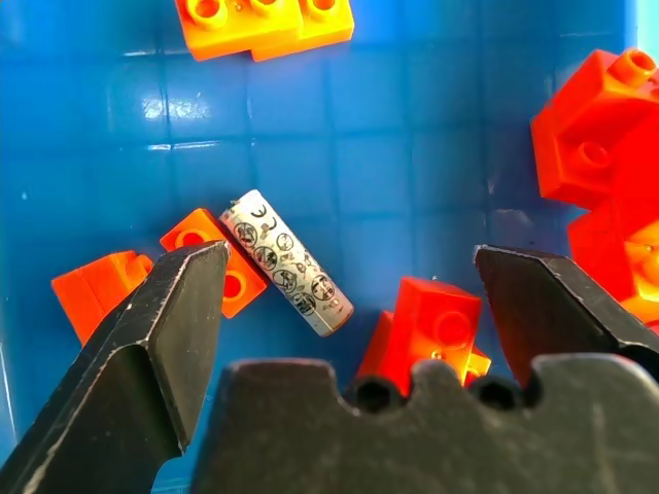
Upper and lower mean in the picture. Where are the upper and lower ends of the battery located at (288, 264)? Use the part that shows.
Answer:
(235, 201) and (341, 326)
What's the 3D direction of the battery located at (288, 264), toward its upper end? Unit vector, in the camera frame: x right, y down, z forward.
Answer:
x=-0.63, y=-0.77, z=-0.11
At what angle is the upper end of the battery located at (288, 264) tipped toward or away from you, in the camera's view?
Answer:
5 degrees toward
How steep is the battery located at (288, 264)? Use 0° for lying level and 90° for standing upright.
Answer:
3 degrees
